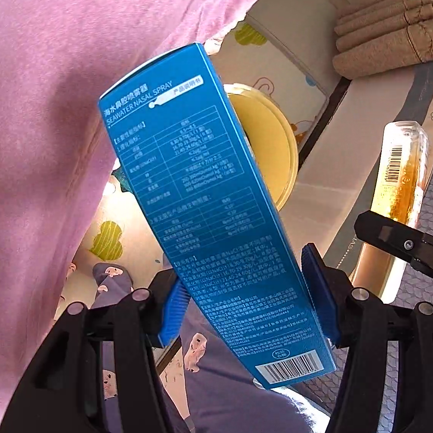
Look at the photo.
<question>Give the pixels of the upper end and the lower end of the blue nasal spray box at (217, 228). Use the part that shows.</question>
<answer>(149, 58) and (302, 387)</answer>
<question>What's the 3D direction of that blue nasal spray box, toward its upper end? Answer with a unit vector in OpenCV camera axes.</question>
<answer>x=-0.40, y=-0.88, z=-0.25</answer>
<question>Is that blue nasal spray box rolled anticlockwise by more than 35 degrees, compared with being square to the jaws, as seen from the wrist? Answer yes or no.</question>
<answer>no</answer>
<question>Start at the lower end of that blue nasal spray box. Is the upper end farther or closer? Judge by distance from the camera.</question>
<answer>closer</answer>
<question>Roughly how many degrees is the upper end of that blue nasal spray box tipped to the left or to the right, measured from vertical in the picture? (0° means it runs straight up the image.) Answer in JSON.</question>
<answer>{"direction": "left", "degrees": 25}</answer>
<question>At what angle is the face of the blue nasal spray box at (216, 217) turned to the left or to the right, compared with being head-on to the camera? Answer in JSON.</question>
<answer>{"direction": "left", "degrees": 9}</answer>
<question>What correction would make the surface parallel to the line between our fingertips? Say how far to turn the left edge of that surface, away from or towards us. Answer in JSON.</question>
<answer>{"turn": "towards", "degrees": 1}</answer>
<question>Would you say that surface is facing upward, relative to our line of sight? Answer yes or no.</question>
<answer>no</answer>
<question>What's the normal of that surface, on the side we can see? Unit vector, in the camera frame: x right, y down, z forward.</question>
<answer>x=-0.15, y=0.33, z=-0.93</answer>
